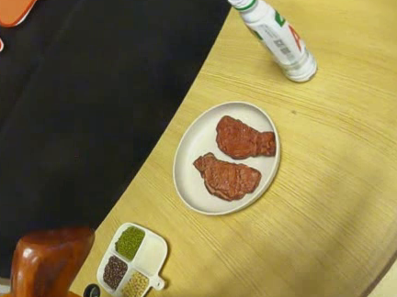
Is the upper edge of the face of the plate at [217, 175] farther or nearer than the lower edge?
Farther.

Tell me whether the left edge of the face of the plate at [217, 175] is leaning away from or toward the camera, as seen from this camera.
Away.

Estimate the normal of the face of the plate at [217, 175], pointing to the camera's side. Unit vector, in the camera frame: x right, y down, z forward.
(-0.58, -0.35, -0.74)

